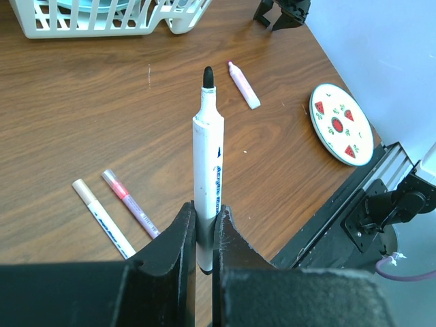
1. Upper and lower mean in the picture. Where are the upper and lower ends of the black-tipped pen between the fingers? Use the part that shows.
column 209, row 66 and column 205, row 273
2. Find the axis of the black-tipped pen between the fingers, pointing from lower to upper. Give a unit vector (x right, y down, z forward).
(0.04, -0.88, -0.47)
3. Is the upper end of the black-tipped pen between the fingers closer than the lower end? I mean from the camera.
yes
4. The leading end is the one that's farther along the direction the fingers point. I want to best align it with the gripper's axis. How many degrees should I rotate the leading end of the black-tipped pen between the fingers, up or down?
turn it down by 70°
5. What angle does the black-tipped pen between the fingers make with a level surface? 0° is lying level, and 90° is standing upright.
45°
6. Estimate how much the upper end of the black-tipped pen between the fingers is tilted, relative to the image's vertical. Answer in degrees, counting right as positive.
1
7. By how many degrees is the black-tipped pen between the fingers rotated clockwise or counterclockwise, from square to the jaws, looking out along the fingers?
clockwise by 2°
